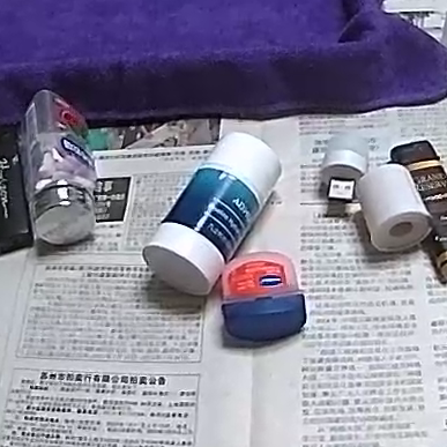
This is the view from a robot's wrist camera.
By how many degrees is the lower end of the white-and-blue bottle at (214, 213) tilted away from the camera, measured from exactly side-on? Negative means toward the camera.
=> -28
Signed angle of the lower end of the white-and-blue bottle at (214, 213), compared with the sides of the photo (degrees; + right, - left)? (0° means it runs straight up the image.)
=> -33
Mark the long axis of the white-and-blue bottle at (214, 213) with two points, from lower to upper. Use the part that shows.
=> (167, 286) and (262, 140)
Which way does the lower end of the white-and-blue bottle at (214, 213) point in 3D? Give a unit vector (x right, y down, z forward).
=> x=-0.48, y=0.75, z=-0.45
